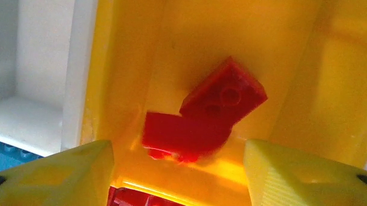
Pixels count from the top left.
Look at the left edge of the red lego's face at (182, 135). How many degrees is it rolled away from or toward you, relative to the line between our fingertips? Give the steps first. Normal (right, down, forward): [0.02, -0.34, -0.94]
Line between the fingertips: [1.00, -0.01, 0.03]
Result: 0°
